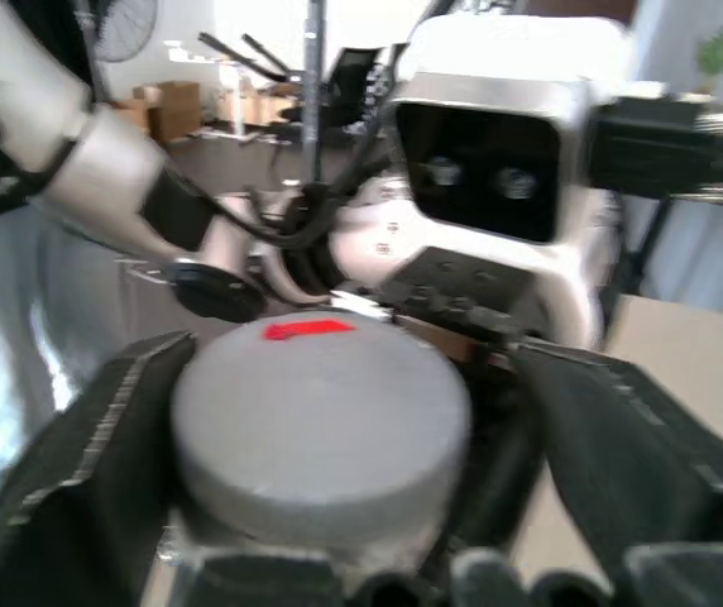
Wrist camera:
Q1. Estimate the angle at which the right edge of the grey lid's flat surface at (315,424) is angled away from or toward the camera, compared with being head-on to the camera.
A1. away by 4 degrees

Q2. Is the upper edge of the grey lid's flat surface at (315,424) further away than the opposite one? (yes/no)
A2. yes

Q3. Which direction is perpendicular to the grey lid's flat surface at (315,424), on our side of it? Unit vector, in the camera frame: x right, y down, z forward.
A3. (0.10, -0.83, -0.55)

